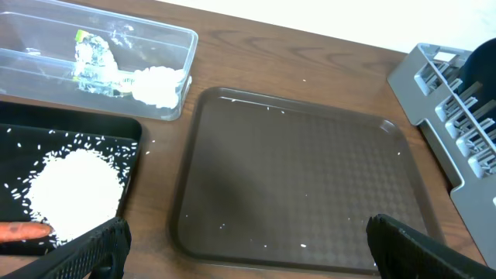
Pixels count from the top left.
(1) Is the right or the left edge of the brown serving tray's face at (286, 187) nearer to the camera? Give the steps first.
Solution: Normal (right, down, forward): (0.19, -0.58, -0.79)
Result: The left edge.
